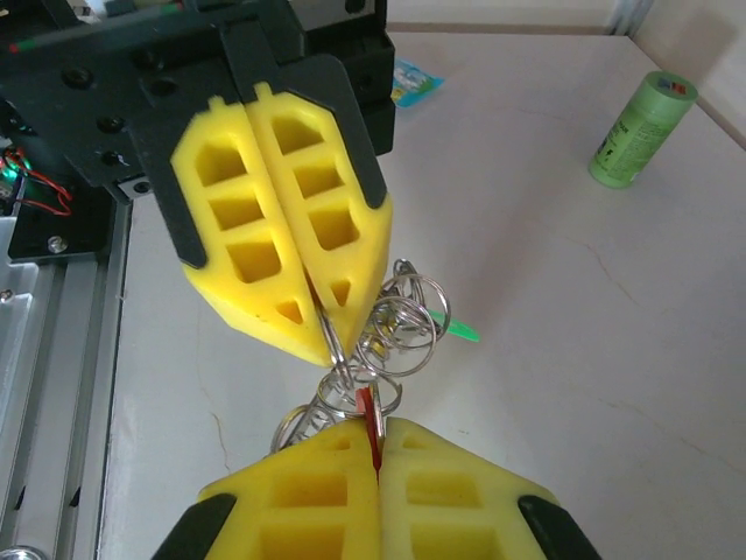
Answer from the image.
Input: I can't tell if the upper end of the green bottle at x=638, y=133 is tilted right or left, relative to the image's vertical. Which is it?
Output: Right.
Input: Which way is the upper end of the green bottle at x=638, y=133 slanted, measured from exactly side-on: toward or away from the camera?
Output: Toward.
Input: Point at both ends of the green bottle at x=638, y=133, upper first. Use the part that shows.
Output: x=679, y=77 and x=602, y=183
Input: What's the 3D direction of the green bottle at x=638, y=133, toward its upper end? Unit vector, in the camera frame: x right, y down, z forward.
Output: x=0.15, y=-0.58, z=-0.80
